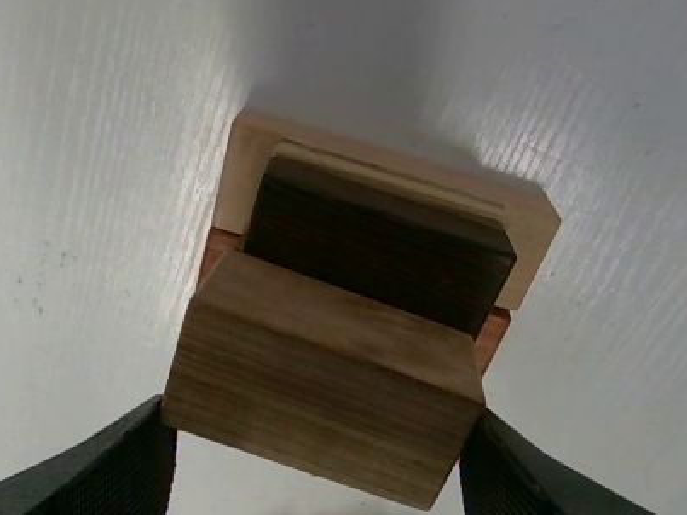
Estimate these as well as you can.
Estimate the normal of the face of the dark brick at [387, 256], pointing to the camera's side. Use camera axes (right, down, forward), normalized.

x=-0.02, y=0.31, z=-0.95

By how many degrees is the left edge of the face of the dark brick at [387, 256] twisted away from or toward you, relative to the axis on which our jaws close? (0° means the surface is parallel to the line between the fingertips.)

1° away from me.

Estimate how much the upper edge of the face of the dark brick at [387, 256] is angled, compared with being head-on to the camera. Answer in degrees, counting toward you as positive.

18

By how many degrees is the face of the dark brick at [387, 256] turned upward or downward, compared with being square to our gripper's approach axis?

26° upward.

